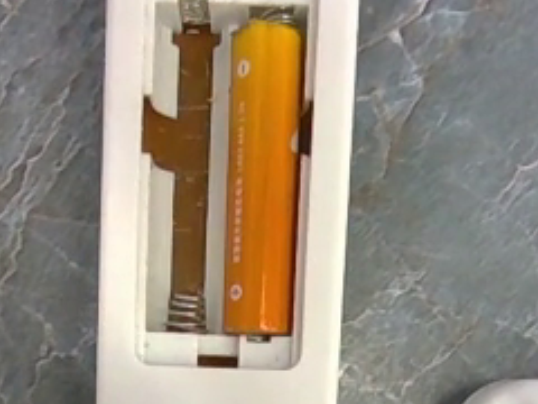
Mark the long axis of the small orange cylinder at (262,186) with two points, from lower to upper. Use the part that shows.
(260,335) and (264,19)
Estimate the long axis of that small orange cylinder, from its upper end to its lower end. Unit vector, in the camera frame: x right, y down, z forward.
[-0.01, 0.96, -0.26]
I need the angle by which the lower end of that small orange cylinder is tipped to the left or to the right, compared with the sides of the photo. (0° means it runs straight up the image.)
Left by 1 deg.
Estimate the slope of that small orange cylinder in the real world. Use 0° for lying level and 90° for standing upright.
1 deg.
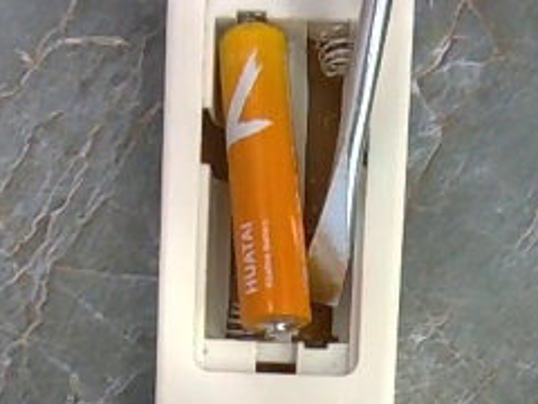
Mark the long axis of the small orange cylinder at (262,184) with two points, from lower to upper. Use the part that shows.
(274,333) and (248,16)
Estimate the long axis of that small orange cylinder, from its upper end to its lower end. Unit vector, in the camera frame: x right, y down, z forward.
[0.08, 0.93, -0.37]
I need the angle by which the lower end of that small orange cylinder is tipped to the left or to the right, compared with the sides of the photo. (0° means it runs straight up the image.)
Right by 5 deg.
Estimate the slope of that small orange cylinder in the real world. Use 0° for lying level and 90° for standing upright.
6 deg.
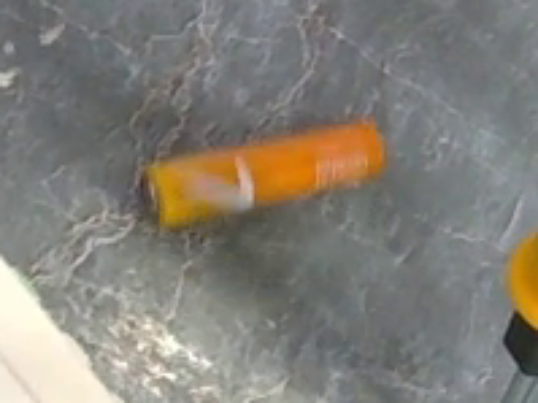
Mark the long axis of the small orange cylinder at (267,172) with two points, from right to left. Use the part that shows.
(383,148) and (149,197)
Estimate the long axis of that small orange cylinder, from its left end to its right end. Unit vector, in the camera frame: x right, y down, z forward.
[0.89, -0.21, 0.40]
